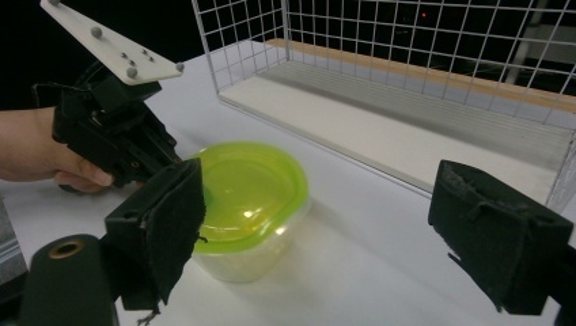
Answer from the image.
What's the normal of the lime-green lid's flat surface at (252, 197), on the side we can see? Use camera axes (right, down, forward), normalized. [-0.06, -0.74, -0.67]
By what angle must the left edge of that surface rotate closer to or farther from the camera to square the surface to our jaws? turn it closer to the camera by 4 degrees
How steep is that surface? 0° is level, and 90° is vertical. 3 degrees
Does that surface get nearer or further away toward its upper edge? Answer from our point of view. further away
